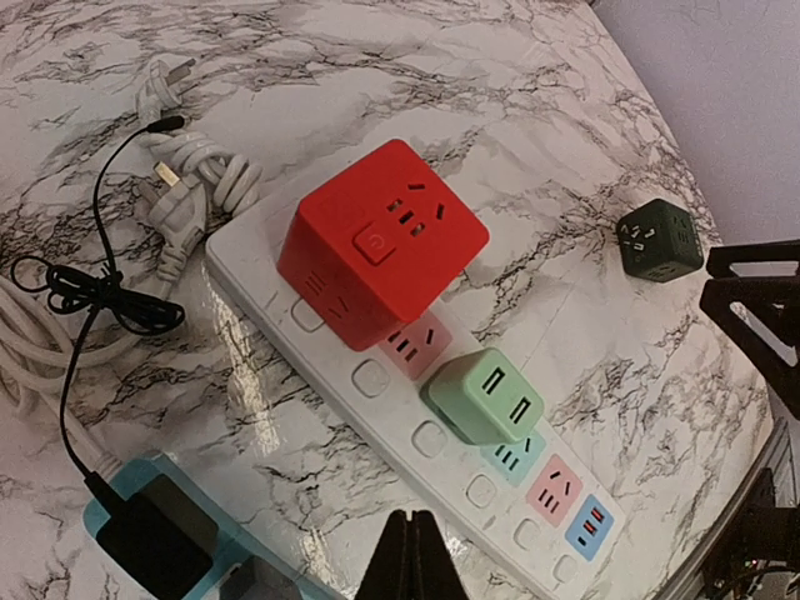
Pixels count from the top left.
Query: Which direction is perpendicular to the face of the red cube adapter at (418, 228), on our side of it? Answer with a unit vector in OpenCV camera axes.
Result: [0.38, -0.28, -0.88]
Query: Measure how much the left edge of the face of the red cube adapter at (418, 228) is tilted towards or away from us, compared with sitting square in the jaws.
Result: 25° towards
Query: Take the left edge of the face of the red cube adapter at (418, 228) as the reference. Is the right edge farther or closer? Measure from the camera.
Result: farther
